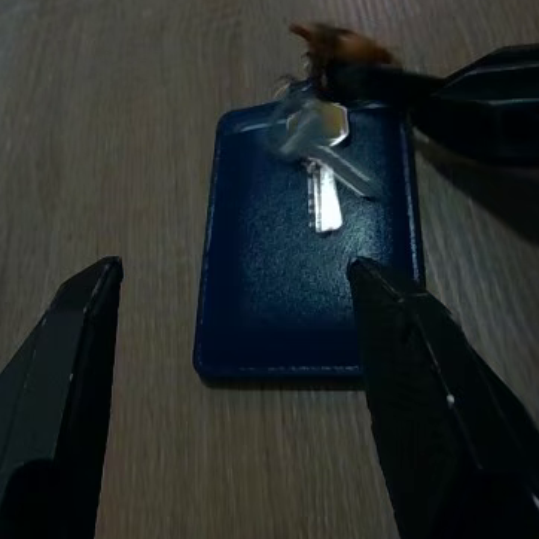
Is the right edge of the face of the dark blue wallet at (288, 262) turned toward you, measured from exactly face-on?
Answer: Yep
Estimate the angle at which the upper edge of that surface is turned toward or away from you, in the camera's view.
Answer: Away by 27°
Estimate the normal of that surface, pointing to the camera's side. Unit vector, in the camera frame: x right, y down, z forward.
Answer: x=-0.32, y=-0.42, z=-0.85
